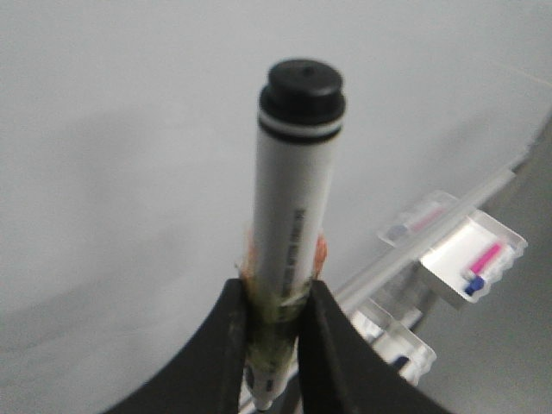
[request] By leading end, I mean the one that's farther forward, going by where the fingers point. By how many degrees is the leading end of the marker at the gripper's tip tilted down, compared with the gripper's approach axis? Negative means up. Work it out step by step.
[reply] Ends: lower 264,410; upper 306,59
Axis, upper to lower (right, down, forward): [-0.07, 0.75, 0.66]
Fingers: [-0.01, -0.39, 0.92]
Result: 71
